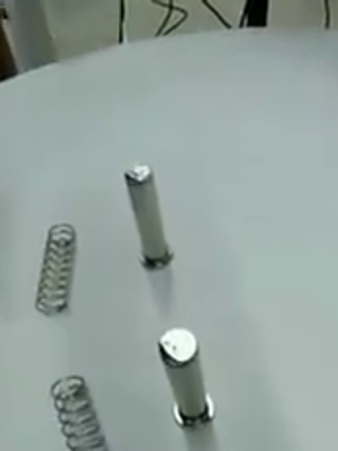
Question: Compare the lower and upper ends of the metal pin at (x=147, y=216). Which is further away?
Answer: lower

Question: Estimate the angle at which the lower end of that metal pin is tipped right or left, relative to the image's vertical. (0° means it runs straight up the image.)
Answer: right by 12 degrees

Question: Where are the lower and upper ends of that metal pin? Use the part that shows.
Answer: (x=159, y=267) and (x=137, y=165)

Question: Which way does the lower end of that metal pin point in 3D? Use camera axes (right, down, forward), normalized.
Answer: [0.12, 0.70, 0.70]

